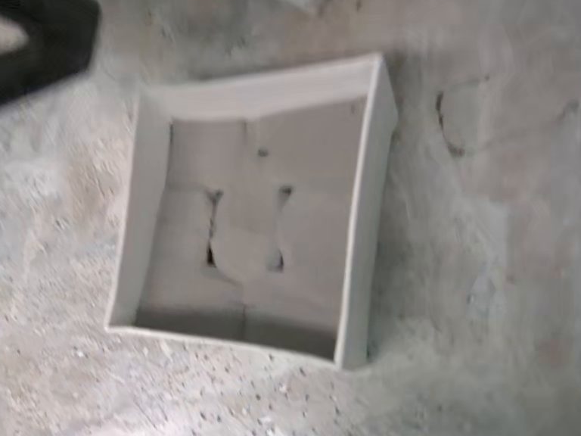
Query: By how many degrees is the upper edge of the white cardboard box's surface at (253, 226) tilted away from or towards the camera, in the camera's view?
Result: Away by 17 degrees.
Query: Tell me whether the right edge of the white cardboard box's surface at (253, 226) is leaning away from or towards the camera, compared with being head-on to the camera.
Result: Towards.
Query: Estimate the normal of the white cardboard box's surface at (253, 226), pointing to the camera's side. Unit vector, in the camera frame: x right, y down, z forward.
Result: x=-0.30, y=-0.28, z=-0.91
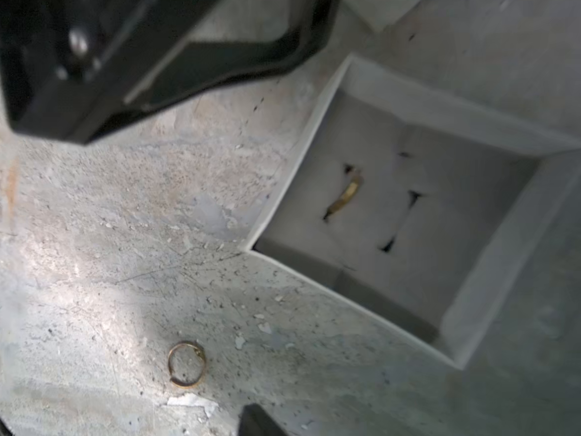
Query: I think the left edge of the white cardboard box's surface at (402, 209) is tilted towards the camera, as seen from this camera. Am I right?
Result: Yes.
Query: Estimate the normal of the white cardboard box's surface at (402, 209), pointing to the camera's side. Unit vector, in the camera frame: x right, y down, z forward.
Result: x=0.20, y=-0.07, z=-0.98
